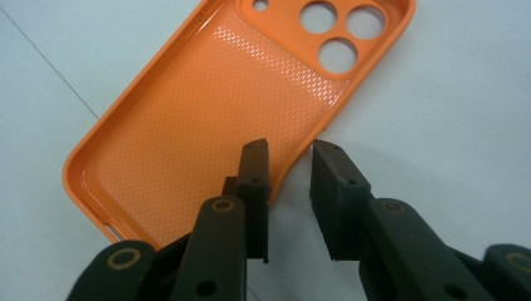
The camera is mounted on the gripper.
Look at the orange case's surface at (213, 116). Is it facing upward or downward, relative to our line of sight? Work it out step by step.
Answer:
Normal (right, down, forward): (-0.09, -0.15, -0.98)
Result: up
